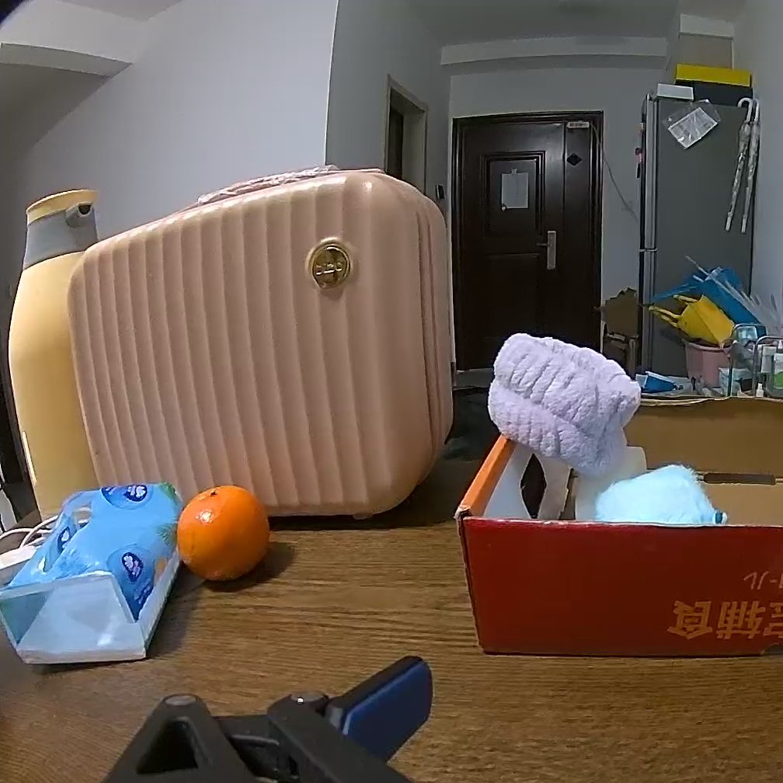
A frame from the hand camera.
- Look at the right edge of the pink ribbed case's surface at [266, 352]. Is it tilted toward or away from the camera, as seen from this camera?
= toward
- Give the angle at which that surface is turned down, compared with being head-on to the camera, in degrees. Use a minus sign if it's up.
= 11
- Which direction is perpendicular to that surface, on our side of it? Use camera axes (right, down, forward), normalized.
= (-0.28, 0.23, -0.93)
